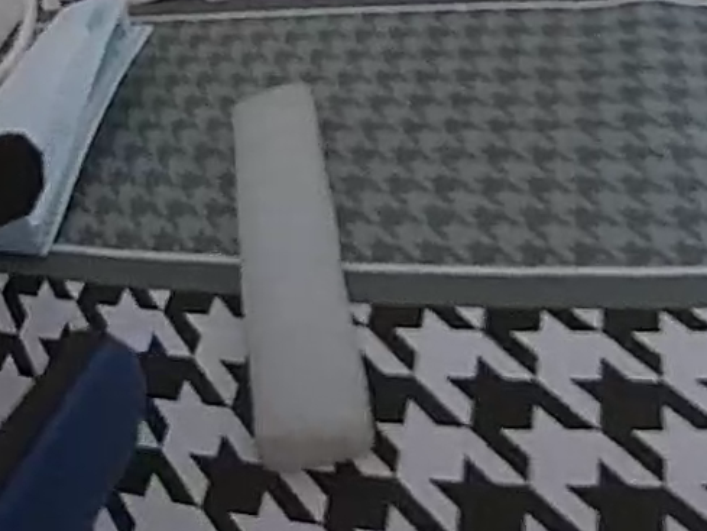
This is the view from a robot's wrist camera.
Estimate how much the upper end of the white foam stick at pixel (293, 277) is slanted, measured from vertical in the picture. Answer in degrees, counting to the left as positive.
7
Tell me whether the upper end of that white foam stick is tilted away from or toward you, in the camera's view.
Away
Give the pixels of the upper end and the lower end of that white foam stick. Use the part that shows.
(273, 85) and (321, 468)
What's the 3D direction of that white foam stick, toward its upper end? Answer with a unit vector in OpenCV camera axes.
x=-0.13, y=-0.72, z=0.68
